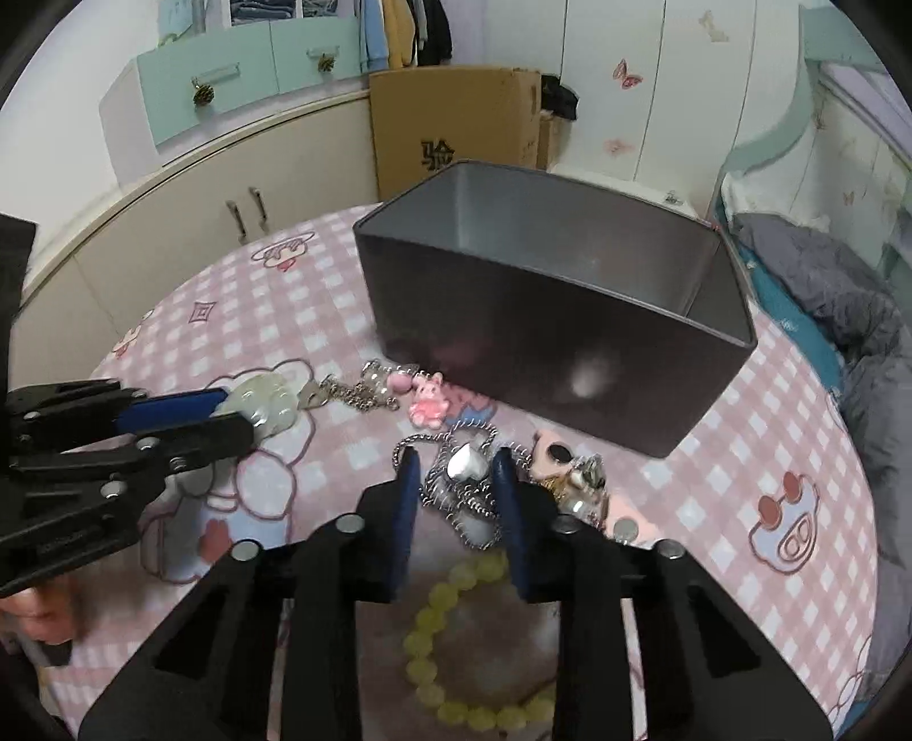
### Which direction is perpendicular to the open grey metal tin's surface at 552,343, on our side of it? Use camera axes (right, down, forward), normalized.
x=-0.44, y=0.70, z=-0.57

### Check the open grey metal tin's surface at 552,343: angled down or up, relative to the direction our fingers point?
Down.

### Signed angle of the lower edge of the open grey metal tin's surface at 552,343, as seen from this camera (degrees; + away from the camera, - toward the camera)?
42

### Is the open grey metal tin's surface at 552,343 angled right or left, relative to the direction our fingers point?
Left.

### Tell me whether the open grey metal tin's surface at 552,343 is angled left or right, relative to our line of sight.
Left.

